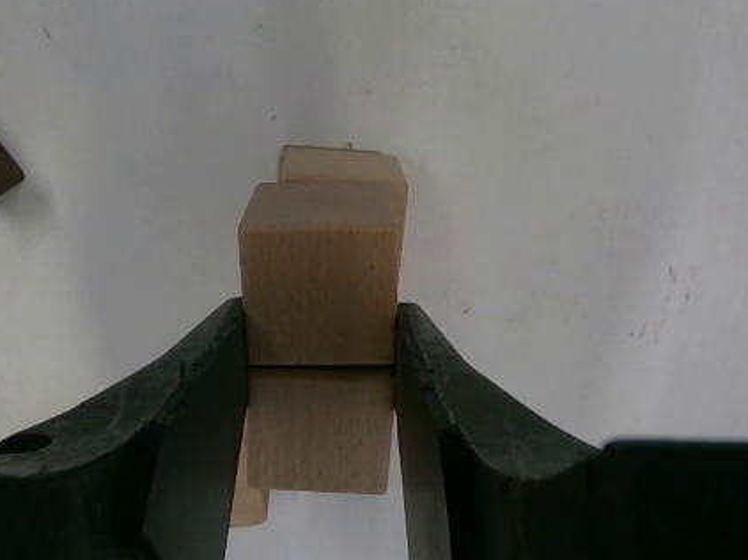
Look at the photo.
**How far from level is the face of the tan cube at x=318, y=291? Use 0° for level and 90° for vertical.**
3°

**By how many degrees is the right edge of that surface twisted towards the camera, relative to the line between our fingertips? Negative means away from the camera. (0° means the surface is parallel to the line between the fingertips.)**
0

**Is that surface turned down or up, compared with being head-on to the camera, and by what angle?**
24° down

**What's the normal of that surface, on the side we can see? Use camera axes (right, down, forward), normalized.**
x=0.02, y=0.40, z=-0.92

